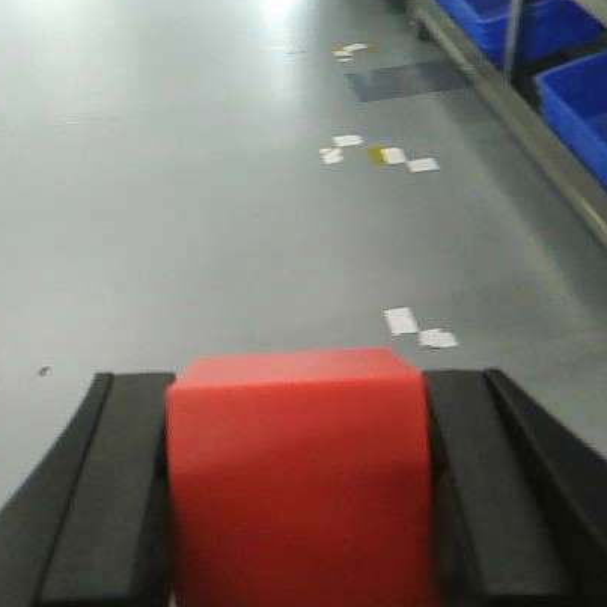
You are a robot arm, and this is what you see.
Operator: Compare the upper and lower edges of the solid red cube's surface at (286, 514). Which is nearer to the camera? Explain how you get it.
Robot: Normal (right, down, forward): x=0.06, y=0.26, z=-0.96
Result: The upper edge
